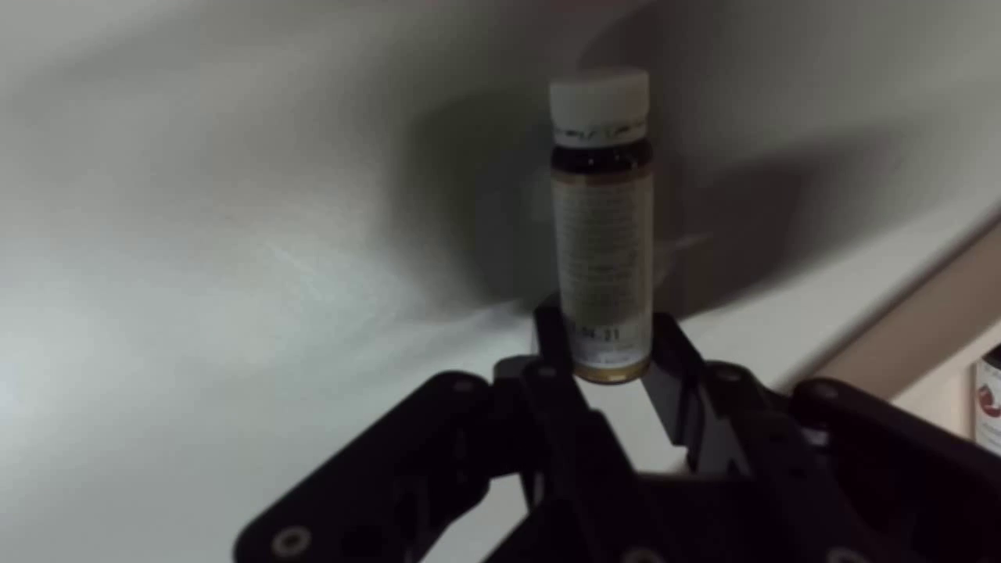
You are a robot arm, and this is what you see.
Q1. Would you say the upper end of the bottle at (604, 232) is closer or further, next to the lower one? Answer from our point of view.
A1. closer

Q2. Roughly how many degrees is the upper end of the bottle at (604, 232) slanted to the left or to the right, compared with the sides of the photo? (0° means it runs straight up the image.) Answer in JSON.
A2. {"direction": "left", "degrees": 4}

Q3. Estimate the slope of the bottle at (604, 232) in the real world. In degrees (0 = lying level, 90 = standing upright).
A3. 7 degrees

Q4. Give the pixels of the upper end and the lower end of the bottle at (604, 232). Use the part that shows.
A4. (593, 74) and (615, 384)

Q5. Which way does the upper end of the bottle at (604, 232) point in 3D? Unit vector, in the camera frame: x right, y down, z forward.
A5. [-0.13, -0.92, -0.36]

